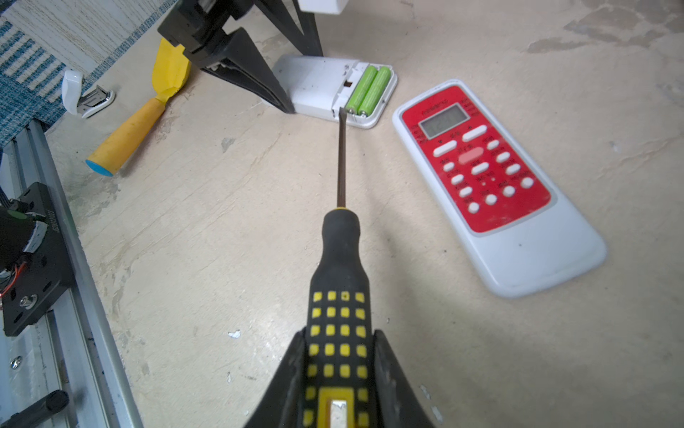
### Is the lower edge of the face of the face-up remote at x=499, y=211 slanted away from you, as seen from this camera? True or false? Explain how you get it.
Normal (right, down, forward): [-0.31, -0.36, -0.88]
Result: false

